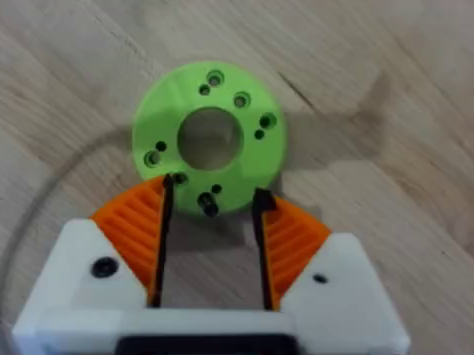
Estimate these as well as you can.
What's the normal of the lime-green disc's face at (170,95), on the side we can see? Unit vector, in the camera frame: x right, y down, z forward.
x=0.14, y=0.09, z=-0.99

